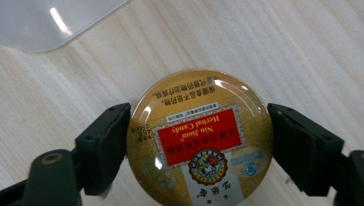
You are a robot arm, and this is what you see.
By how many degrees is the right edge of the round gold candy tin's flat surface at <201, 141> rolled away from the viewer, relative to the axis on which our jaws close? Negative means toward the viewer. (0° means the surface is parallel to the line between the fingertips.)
2
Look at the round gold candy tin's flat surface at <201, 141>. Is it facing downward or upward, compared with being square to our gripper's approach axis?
Upward
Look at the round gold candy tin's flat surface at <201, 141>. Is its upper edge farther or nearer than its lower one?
Nearer
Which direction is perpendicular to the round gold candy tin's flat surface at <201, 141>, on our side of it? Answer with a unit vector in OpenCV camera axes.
x=0.04, y=0.08, z=-1.00
